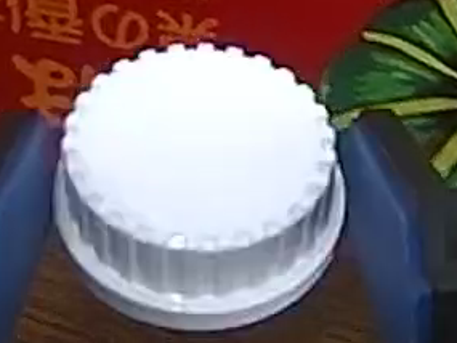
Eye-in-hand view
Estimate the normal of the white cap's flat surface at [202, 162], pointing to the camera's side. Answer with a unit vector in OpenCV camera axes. (0.01, -0.61, -0.79)
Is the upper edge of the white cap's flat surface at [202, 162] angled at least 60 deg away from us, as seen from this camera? no
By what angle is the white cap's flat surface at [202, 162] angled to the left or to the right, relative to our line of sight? 0 deg
